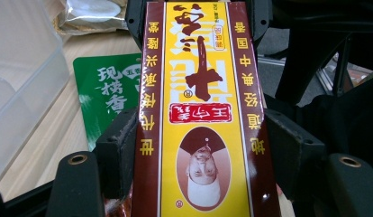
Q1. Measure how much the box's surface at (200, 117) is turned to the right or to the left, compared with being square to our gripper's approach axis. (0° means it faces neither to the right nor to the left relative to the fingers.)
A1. 0 degrees

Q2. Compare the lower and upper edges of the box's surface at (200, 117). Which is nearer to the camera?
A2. the lower edge

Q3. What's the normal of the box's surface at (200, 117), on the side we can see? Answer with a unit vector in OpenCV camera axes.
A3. [0.02, -0.34, -0.94]

